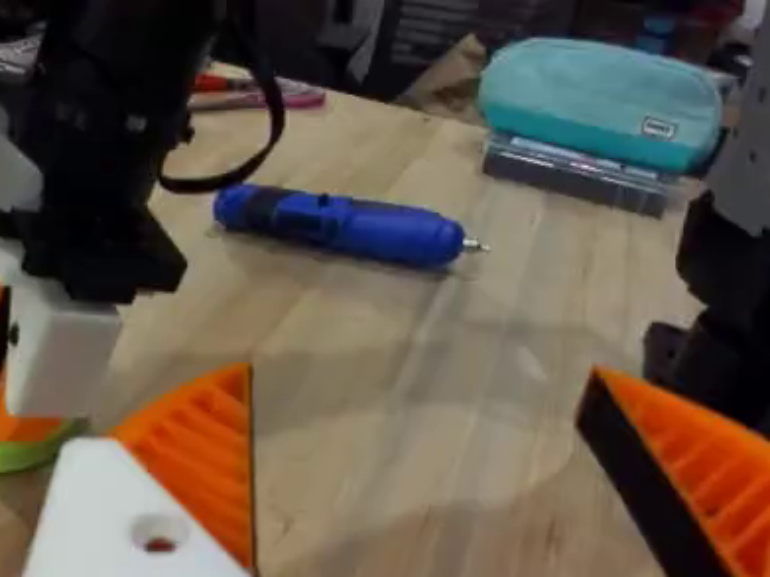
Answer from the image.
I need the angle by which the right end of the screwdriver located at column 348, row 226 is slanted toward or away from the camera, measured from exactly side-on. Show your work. Ends: right column 487, row 251; left column 214, row 202
Axis, left to right (right, down, forward): x=0.98, y=0.20, z=-0.02
Result: toward the camera by 5°
